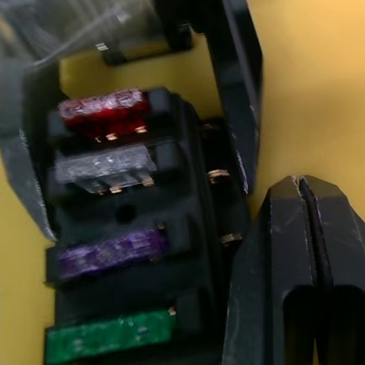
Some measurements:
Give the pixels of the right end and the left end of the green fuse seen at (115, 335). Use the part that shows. (175, 324) and (45, 349)
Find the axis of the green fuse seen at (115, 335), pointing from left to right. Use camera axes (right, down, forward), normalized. [0.96, -0.17, -0.23]
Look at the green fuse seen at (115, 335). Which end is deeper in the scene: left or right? Left
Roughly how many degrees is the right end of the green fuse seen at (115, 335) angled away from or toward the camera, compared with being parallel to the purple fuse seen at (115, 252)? Away by 4 deg
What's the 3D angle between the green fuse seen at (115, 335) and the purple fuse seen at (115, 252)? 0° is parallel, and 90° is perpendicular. 6 deg
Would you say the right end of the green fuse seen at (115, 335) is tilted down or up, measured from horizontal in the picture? Up
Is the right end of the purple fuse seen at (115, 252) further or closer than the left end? Closer
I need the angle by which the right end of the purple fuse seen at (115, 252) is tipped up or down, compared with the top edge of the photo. Up by 16 deg
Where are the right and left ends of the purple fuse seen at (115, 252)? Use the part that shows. (166, 238) and (58, 269)
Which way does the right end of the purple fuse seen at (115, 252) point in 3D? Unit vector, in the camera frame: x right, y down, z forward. [0.92, -0.27, -0.28]
